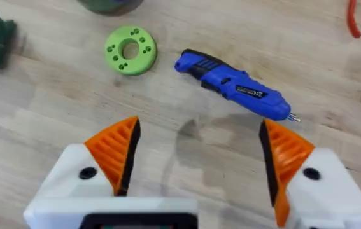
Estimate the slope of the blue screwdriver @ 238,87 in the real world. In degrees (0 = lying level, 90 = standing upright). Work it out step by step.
Ends: right 299,122; left 180,53
Axis, left to right (right, down, forward): [0.84, 0.52, -0.16]
Up: [-0.11, -0.05, -0.99]
Result: 2 deg
